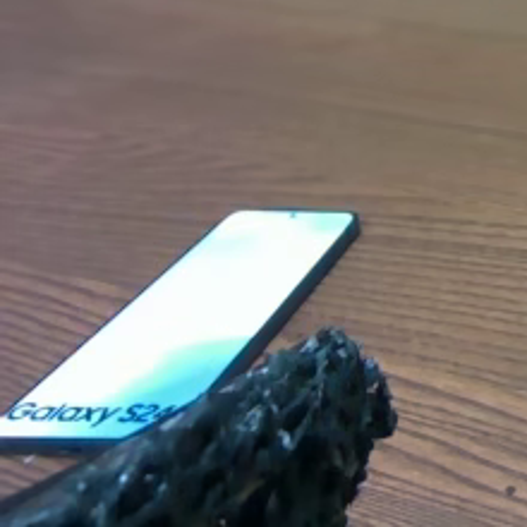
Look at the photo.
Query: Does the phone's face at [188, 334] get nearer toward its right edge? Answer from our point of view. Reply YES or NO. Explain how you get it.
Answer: Normal (right, down, forward): x=-0.27, y=-0.82, z=-0.51
Result: YES
